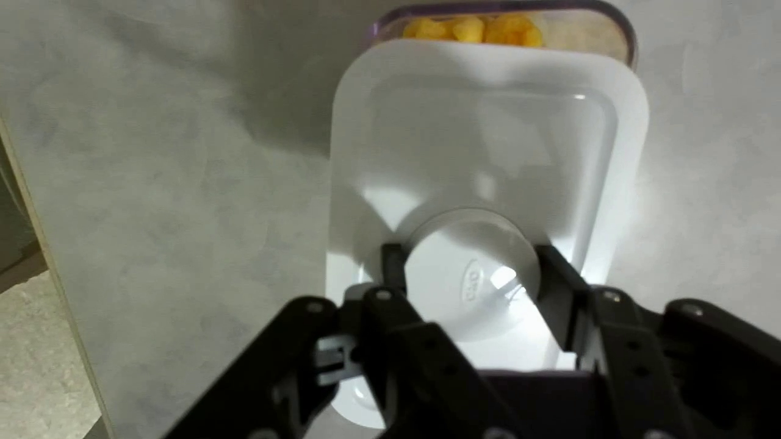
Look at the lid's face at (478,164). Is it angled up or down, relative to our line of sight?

down

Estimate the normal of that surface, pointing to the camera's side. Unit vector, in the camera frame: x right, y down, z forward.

x=0.06, y=0.29, z=-0.96

